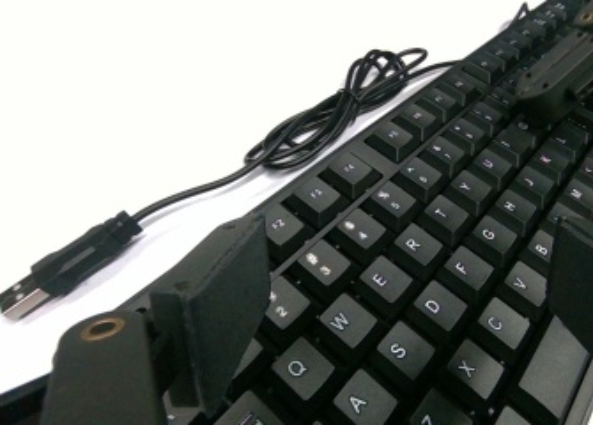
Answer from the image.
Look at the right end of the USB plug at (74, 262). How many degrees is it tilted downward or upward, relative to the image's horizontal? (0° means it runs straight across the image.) Up by 35°.
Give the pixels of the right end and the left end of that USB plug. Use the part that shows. (133, 220) and (1, 313)
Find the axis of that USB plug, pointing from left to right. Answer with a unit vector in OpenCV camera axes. x=0.71, y=-0.64, z=0.31
